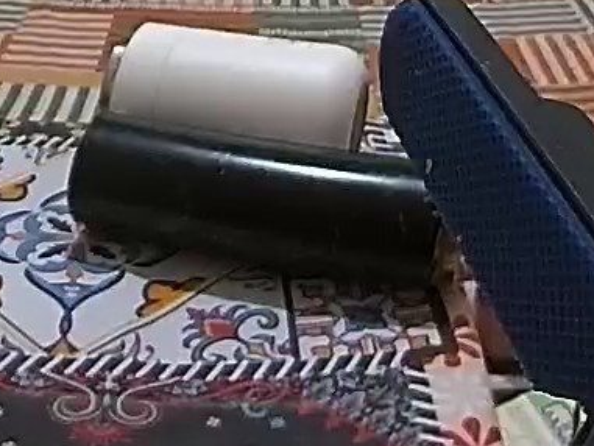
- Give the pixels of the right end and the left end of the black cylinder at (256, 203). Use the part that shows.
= (440, 235) and (72, 161)
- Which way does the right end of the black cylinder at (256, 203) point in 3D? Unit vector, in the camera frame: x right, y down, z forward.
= x=0.96, y=0.22, z=-0.15
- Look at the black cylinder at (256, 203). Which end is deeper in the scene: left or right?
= left
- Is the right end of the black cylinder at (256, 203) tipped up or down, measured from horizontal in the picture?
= down
